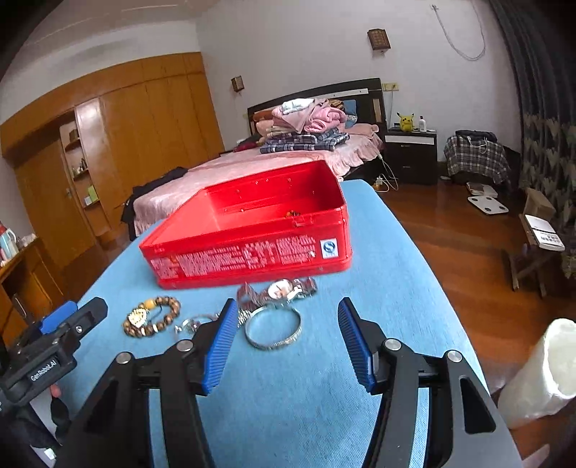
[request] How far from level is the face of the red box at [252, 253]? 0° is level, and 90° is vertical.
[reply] 90°
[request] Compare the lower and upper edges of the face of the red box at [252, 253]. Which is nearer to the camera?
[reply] upper
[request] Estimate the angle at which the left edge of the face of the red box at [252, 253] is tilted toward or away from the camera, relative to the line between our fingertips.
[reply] 4° away
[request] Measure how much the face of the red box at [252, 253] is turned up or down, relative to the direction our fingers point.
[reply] 17° down
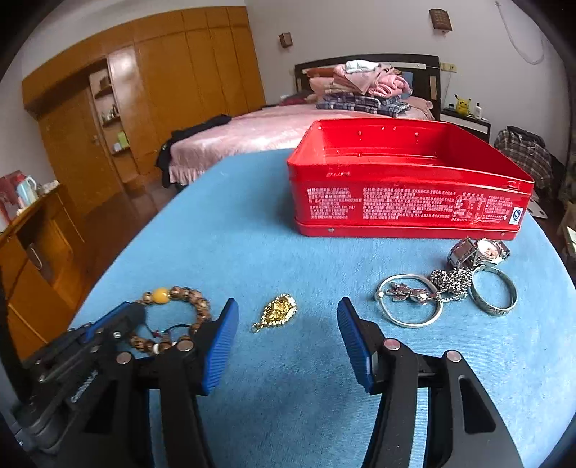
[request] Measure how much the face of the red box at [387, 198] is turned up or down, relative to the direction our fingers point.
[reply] 27° down
